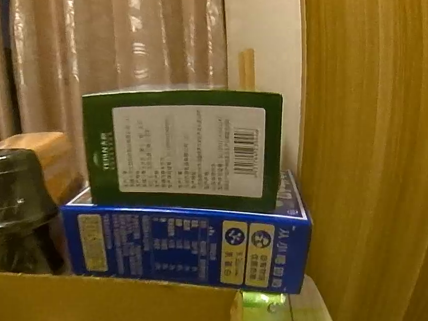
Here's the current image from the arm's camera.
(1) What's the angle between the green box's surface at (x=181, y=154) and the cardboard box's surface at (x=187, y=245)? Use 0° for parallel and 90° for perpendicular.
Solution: 1 degree
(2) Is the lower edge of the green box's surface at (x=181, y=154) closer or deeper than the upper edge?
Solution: Deeper
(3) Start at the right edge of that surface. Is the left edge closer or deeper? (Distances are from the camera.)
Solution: Deeper
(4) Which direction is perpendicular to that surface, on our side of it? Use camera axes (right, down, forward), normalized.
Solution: x=-0.08, y=0.23, z=-0.97
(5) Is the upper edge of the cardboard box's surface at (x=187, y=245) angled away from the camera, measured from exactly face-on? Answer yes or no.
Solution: No
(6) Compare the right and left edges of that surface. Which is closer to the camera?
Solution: Right
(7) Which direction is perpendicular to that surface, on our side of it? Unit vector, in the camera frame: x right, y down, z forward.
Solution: x=-0.10, y=0.22, z=-0.97
